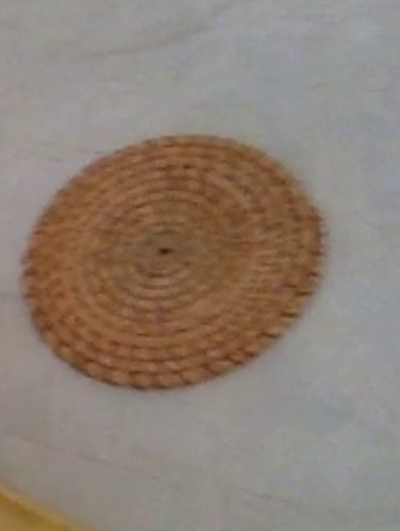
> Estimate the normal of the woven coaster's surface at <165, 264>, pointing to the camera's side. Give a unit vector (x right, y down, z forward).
(-0.15, -0.45, -0.88)
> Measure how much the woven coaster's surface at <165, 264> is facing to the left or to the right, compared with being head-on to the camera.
to the left by 11 degrees
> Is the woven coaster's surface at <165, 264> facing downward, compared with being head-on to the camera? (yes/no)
no
